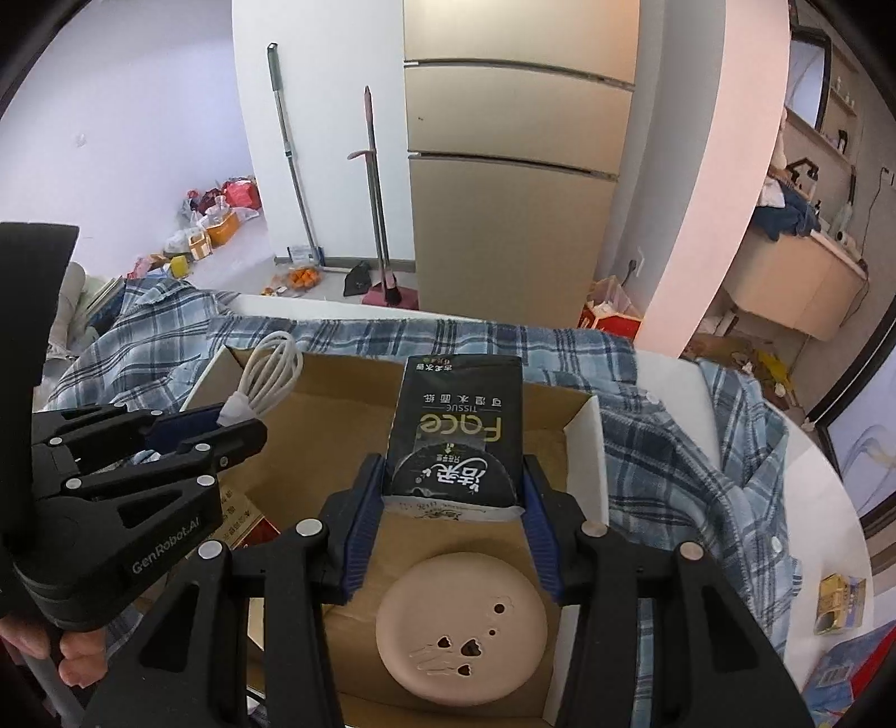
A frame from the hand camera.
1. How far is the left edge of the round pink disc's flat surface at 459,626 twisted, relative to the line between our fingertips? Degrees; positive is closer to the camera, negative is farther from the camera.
1
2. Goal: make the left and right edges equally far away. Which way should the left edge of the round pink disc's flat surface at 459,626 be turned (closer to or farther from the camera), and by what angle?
turn it 3° farther from the camera
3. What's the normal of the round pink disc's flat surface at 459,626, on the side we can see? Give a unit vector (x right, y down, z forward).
(0.02, -0.63, -0.77)
